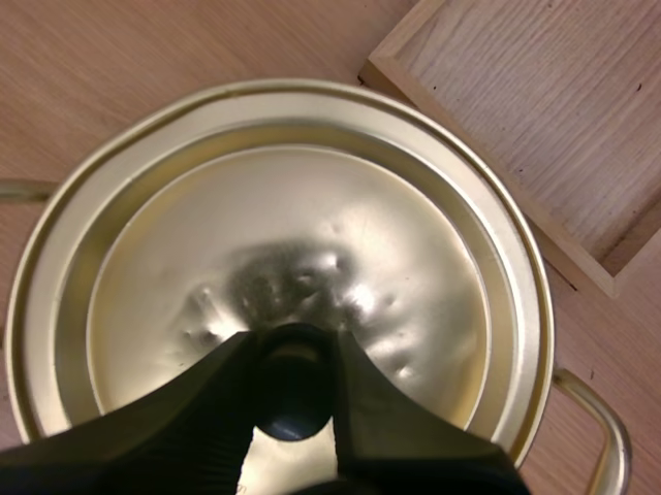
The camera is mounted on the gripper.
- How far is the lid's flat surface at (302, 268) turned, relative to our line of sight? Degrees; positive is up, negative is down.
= -8
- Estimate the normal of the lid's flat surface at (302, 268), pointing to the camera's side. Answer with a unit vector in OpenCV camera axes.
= (0.03, 0.09, -1.00)
